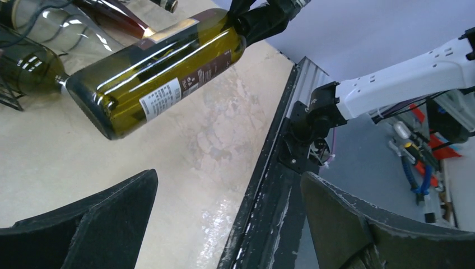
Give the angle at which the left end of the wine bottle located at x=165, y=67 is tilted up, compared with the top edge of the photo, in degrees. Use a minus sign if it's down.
-32

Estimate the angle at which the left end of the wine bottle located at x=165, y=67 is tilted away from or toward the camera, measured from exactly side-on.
26 deg toward

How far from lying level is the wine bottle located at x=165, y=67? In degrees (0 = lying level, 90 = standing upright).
11 deg

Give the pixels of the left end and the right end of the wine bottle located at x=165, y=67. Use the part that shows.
x=87, y=116 and x=237, y=23

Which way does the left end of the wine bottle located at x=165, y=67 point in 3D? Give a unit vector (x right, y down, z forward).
x=-0.65, y=0.61, z=-0.45

